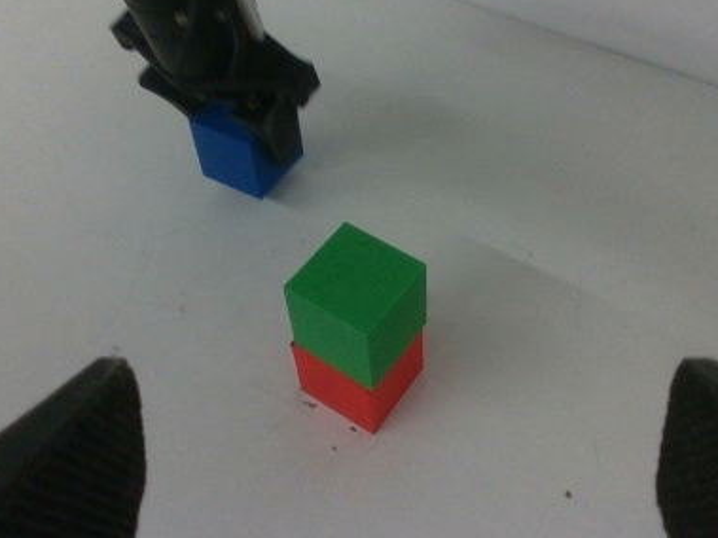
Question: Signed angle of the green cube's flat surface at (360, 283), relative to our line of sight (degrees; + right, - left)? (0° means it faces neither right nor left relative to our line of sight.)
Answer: -3

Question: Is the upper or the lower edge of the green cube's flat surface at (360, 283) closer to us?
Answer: The lower edge.

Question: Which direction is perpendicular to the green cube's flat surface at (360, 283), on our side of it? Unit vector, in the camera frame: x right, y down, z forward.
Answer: x=-0.04, y=-0.57, z=-0.82

